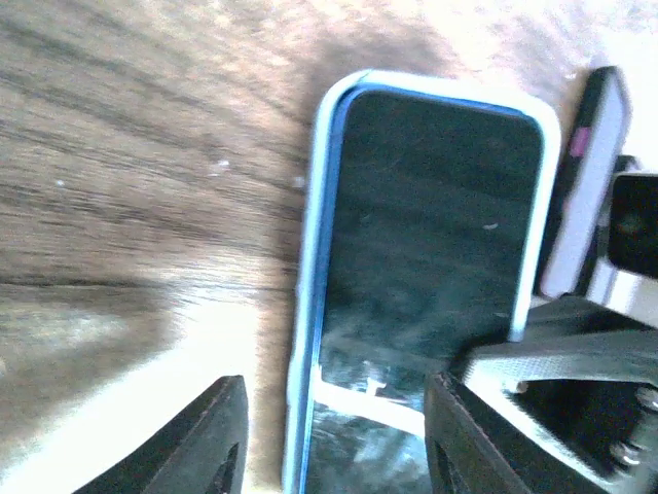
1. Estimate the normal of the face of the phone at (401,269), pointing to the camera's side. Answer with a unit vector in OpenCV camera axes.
(0.09, 0.24, -0.97)
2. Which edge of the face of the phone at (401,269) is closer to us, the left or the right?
left
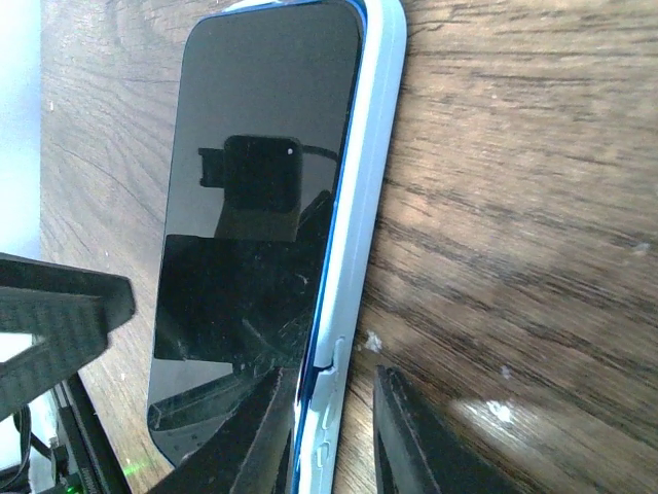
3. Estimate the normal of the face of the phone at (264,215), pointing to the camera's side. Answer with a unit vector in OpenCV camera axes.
(-0.62, 0.04, -0.78)
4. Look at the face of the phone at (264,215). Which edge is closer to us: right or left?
right
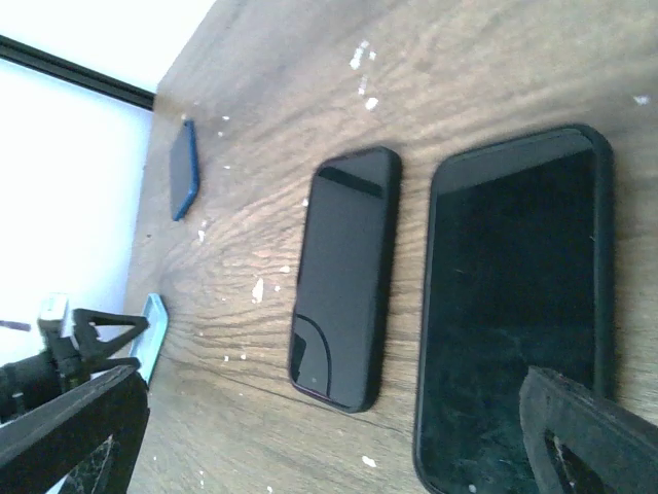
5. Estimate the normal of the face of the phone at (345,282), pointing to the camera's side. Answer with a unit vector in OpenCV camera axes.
(-0.77, -0.17, -0.62)
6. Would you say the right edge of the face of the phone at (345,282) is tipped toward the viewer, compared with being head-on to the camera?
yes
